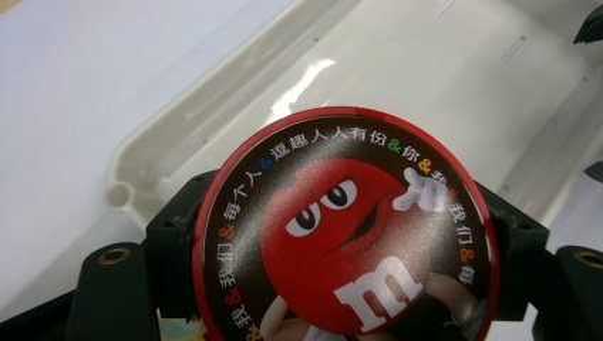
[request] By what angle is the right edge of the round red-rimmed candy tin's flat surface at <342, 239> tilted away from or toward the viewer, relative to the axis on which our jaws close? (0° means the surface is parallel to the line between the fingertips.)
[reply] 0°
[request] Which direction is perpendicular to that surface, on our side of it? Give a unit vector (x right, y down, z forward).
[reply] x=0.01, y=-0.11, z=-0.99
